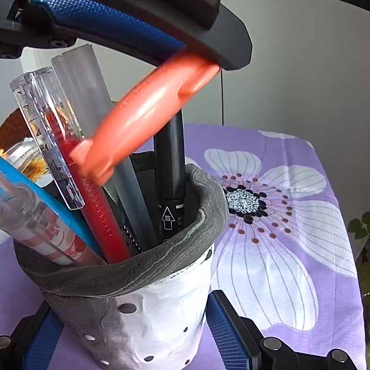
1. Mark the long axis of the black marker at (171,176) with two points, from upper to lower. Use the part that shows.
(168,110) and (171,242)
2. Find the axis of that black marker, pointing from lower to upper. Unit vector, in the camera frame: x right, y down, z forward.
x=0.00, y=-0.98, z=-0.20
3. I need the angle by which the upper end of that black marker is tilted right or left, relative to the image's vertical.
1 degree left
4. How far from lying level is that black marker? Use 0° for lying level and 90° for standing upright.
69 degrees
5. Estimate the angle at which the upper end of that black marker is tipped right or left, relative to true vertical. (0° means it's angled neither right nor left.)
3 degrees right
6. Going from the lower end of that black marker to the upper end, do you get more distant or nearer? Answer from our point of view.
Nearer
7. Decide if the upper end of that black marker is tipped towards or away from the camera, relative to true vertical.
Away
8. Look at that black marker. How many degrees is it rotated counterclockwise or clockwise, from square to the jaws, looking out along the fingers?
3 degrees counterclockwise
